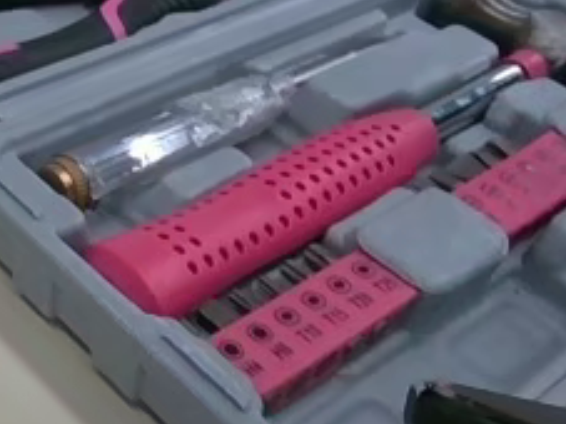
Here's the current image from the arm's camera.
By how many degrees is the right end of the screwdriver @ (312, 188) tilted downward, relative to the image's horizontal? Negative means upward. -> -29
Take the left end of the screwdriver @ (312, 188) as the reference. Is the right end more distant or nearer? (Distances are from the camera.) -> More distant
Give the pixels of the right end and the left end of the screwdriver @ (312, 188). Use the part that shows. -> (543, 59) and (110, 300)
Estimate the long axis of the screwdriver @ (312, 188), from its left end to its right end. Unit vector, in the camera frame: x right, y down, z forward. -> (0.61, -0.35, 0.71)
